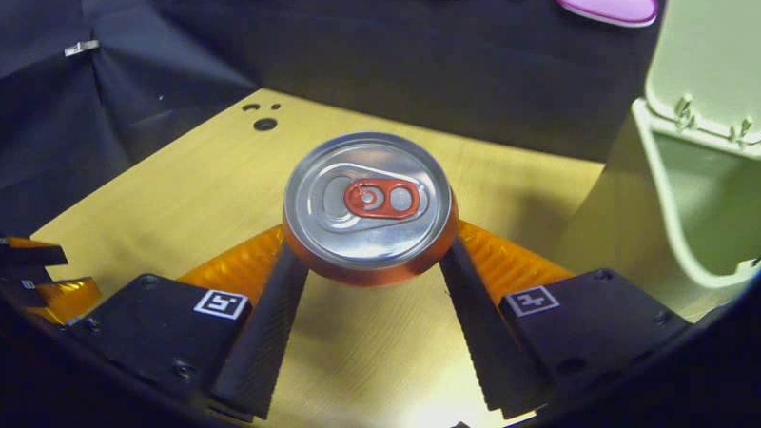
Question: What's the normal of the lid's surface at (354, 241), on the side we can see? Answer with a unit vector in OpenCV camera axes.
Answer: x=0.01, y=-0.16, z=-0.99

